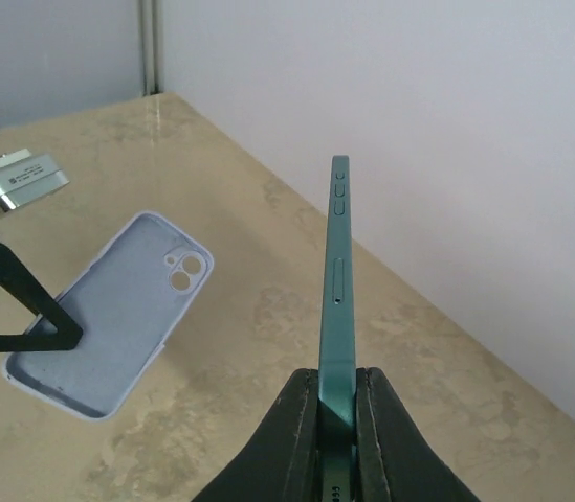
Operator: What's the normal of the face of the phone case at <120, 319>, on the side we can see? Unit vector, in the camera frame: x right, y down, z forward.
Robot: (0.33, -0.36, -0.87)
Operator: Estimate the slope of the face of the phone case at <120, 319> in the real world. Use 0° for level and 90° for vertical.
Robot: 20 degrees
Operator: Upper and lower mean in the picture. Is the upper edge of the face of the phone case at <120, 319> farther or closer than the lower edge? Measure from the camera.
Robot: farther
